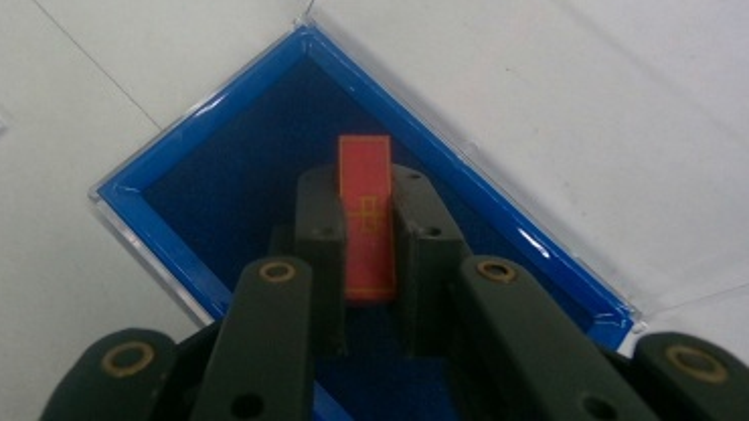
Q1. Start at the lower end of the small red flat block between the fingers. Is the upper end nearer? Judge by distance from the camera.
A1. no

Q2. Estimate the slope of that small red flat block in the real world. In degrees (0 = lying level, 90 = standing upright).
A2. 1°

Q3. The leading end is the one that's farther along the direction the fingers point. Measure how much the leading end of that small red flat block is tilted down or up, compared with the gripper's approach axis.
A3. up by 53°

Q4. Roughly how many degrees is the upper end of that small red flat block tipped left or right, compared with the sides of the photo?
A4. left by 4°

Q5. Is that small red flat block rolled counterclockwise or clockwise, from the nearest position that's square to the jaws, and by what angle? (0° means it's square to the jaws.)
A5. counterclockwise by 3°

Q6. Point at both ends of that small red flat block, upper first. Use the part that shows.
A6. [361, 135] and [373, 301]

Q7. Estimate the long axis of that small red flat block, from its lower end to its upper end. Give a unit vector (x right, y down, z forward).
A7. (-0.07, -0.97, 0.24)

